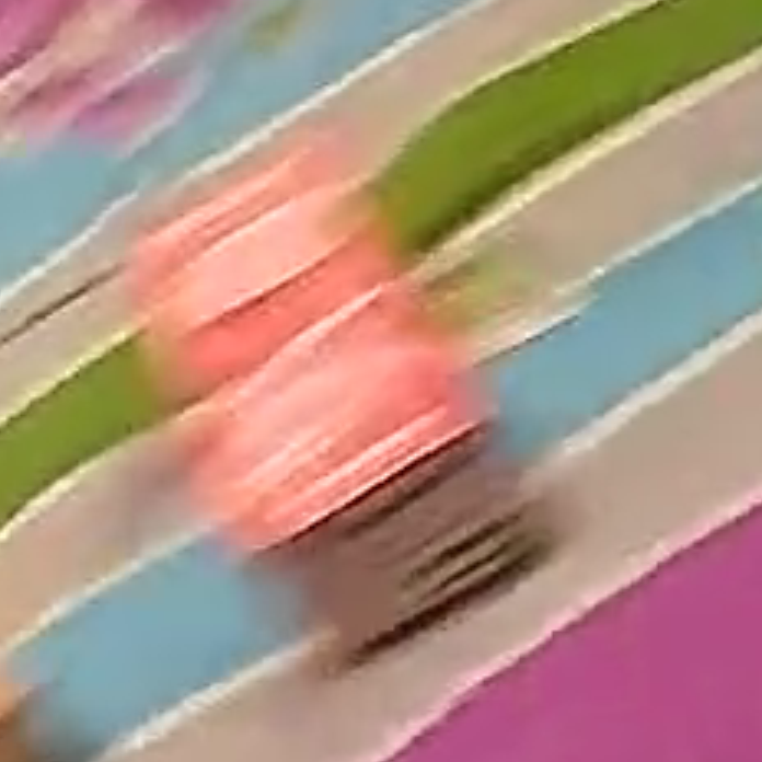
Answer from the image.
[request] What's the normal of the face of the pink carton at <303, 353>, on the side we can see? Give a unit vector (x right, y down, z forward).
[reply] (-0.38, -0.70, -0.61)
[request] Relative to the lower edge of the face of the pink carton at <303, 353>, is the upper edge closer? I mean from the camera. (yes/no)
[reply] No
